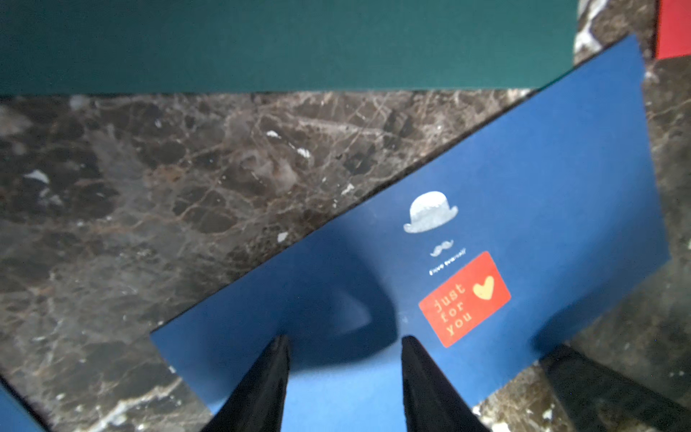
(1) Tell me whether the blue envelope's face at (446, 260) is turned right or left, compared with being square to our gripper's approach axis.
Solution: Right.
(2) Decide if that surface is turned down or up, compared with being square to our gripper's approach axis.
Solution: Up.
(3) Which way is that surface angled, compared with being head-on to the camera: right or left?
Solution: Right.
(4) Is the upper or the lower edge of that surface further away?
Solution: The lower edge.
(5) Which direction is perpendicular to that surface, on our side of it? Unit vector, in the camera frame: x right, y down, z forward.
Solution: (0.18, 0.18, -0.97)
